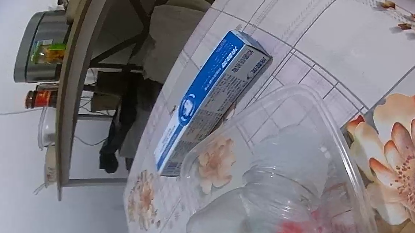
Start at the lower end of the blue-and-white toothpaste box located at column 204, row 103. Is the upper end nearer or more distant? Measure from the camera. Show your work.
Ends: upper column 255, row 40; lower column 159, row 173
Axis, lower to upper (right, down, forward): x=0.51, y=-0.74, z=-0.44
Result: nearer

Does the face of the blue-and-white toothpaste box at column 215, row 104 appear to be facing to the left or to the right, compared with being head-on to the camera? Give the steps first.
Normal (right, down, forward): x=0.27, y=0.62, z=-0.74
Result: right

